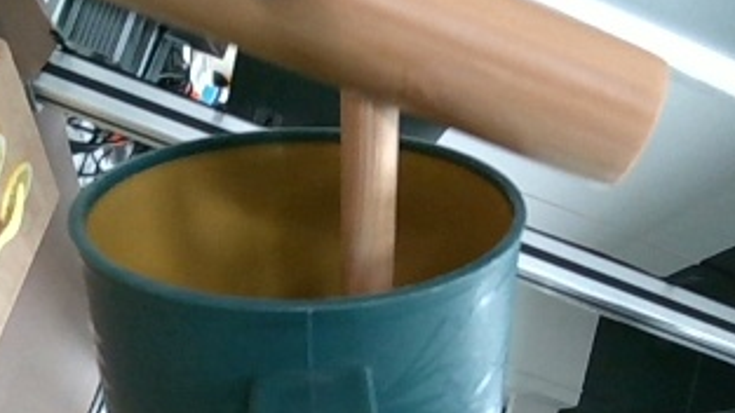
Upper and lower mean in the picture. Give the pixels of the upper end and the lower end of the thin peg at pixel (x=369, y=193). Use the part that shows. (x=367, y=90) and (x=370, y=294)
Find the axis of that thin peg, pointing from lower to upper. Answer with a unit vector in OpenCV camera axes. (-0.01, -0.93, -0.36)
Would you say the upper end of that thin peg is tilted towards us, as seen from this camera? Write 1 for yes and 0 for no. 1
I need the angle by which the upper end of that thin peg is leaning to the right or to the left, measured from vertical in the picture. 1 degree left.
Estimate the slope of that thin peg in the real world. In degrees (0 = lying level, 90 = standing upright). 22 degrees.
